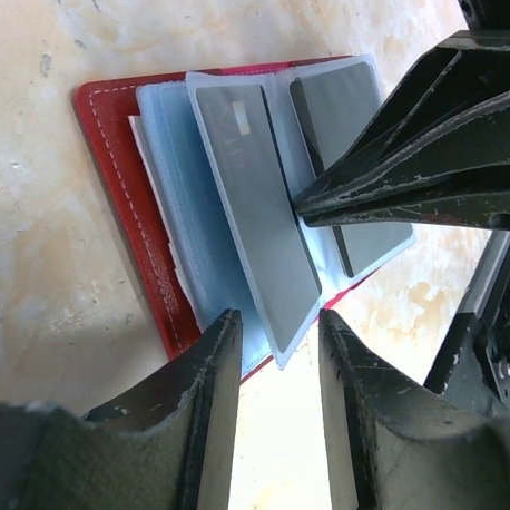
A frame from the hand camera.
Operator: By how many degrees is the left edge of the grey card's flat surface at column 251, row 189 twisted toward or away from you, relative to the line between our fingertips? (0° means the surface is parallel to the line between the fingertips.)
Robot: 59 degrees toward
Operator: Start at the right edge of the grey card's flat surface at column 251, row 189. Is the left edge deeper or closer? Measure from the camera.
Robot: Closer
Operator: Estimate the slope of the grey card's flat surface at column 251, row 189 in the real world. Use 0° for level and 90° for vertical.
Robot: 11 degrees
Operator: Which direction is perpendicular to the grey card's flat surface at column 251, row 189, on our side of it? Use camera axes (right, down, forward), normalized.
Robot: [0.83, -0.12, -0.54]
